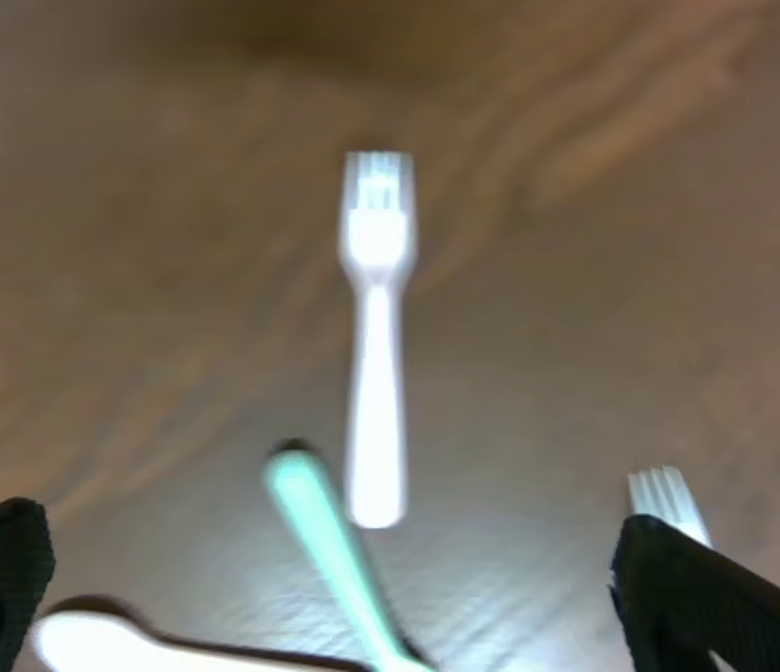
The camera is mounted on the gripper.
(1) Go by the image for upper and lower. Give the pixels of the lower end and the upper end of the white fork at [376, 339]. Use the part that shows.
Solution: [378, 527] and [374, 151]
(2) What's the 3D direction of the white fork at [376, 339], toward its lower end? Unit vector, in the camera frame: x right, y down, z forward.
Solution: x=0.01, y=1.00, z=0.09
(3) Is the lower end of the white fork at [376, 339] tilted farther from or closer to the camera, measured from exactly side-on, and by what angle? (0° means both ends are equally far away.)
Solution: Farther from the camera by 6°.
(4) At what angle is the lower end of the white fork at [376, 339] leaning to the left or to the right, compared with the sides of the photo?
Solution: To the right by 1°.
